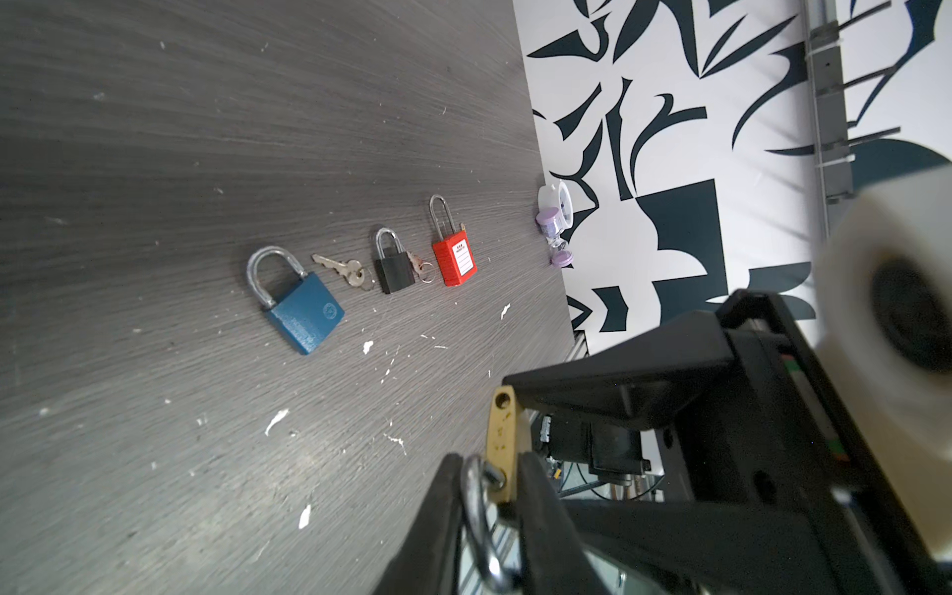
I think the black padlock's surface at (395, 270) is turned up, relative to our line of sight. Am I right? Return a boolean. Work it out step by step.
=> Normal (right, down, forward): [0.80, -0.14, -0.58]
Result: true
